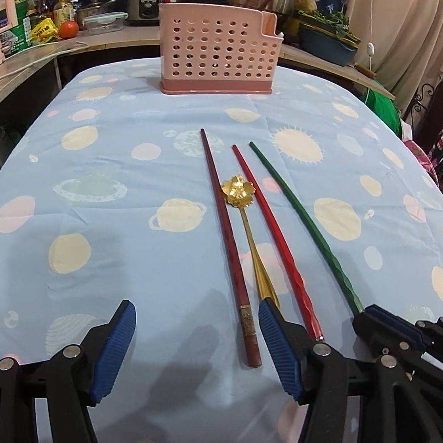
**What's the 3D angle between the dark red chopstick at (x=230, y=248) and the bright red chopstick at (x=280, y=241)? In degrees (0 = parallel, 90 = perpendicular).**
5°.

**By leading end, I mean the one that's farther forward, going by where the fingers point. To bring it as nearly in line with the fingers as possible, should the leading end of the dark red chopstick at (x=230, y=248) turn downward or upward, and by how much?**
Turn it 41° down.

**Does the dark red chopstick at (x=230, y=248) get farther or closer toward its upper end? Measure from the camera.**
Farther.

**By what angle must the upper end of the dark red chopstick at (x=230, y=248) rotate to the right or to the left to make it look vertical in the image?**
Turn it 13° right.

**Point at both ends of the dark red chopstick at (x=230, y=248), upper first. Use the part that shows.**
(x=201, y=129) and (x=254, y=368)

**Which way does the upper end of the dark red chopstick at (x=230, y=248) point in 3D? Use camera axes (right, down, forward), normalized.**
(-0.18, -0.79, 0.58)

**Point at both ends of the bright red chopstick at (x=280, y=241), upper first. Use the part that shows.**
(x=233, y=145) and (x=316, y=340)

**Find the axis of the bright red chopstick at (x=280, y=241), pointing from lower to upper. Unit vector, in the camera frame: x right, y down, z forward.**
(-0.25, -0.79, 0.56)

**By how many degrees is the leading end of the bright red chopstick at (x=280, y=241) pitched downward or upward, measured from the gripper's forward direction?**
42° up.

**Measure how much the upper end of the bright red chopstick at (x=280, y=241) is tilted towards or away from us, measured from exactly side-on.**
30° away.

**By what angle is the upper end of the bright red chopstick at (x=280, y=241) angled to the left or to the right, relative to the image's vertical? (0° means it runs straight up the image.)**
23° left.

